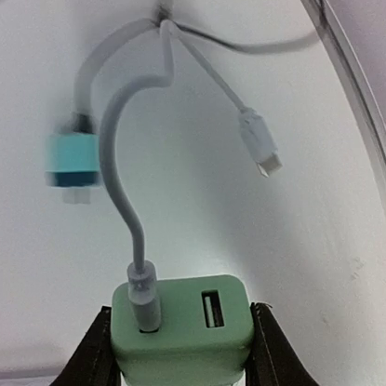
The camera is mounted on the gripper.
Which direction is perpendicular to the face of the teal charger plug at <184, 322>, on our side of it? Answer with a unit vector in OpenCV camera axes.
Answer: [0.01, -0.69, -0.72]
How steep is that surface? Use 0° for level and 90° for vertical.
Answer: 48°
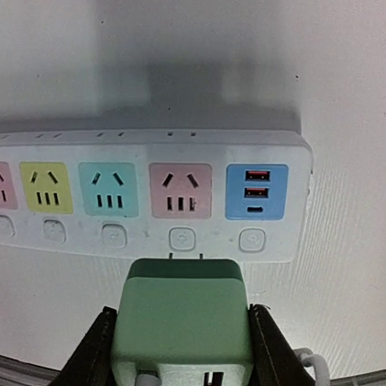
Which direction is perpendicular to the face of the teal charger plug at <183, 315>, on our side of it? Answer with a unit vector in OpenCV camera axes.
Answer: [0.05, -0.85, -0.53]
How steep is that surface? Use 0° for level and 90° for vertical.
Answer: 82°
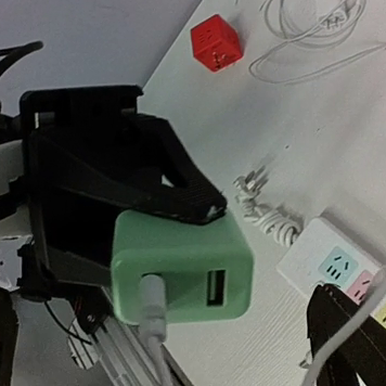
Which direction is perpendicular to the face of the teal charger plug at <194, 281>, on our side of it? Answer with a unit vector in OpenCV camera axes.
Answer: [0.11, 0.28, -0.95]
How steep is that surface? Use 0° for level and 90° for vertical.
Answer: 53°
